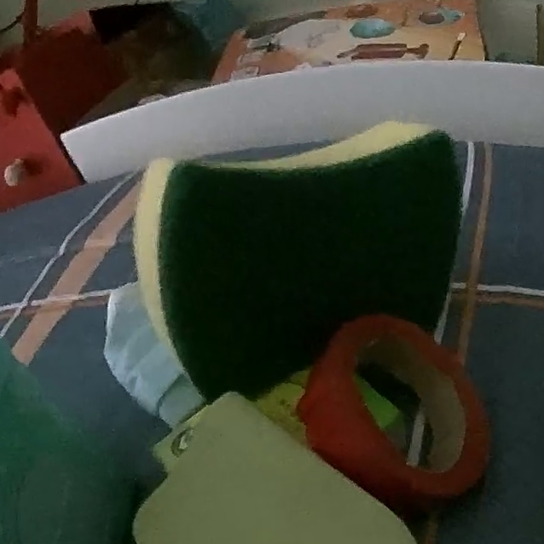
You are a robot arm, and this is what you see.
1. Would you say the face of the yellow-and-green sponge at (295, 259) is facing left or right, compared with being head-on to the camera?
right
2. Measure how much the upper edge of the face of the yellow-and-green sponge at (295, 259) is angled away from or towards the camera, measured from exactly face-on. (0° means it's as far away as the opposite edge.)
19° towards the camera
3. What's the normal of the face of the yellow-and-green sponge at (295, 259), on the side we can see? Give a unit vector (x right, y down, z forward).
x=0.43, y=0.30, z=-0.85
